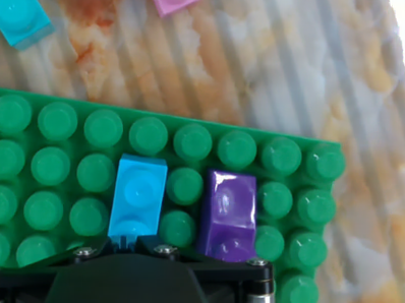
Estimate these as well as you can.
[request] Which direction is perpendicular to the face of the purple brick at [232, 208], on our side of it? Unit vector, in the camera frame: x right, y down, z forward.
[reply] (0.21, -0.34, -0.92)
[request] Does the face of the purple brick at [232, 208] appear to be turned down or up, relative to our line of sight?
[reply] up
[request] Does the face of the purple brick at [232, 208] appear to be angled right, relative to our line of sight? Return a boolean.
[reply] true
